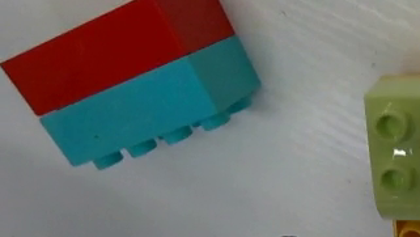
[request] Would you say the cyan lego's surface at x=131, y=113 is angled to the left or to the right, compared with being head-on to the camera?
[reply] left
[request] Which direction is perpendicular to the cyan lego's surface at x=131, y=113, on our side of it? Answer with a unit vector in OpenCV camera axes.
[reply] (-0.48, 0.35, -0.80)
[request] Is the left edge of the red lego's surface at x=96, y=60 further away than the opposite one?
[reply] yes
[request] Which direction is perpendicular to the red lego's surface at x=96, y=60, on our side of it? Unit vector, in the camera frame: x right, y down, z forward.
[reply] (-0.50, 0.32, -0.81)
